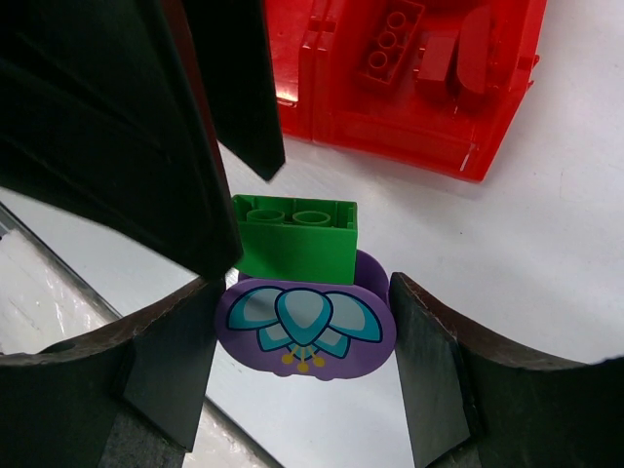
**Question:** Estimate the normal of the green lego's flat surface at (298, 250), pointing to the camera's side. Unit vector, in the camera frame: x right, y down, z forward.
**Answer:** [-0.14, 0.38, -0.91]

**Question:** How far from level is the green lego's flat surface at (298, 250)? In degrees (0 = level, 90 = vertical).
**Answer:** 27°

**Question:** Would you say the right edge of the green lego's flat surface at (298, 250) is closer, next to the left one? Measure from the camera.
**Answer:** Yep

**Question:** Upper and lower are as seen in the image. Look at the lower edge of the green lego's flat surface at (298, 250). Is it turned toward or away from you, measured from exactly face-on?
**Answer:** Away

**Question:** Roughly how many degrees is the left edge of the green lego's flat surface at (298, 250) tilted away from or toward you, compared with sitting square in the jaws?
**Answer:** 6° away

